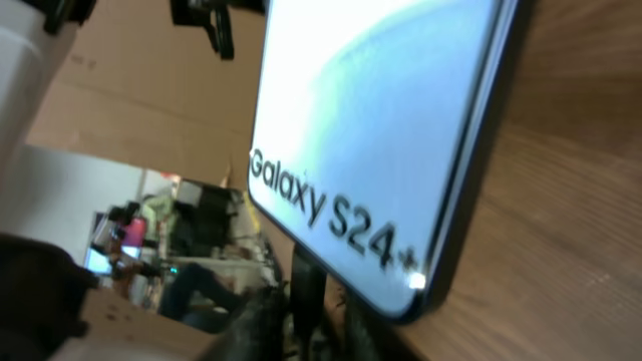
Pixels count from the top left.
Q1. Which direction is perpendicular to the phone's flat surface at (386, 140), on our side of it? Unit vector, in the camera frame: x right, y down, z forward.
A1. [-0.78, -0.03, -0.62]

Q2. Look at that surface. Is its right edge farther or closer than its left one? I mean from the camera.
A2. closer

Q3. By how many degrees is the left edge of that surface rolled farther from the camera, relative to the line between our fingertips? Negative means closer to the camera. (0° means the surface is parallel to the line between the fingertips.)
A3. 52

